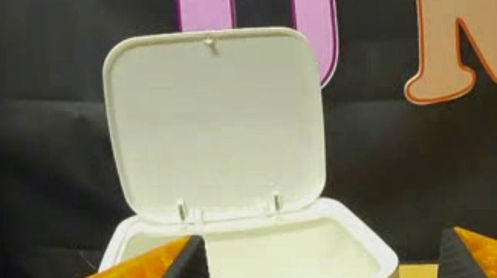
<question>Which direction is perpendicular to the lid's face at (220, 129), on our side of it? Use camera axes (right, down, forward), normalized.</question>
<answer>[0.13, 0.33, -0.94]</answer>
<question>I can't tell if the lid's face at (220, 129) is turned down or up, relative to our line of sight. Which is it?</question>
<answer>Down</answer>
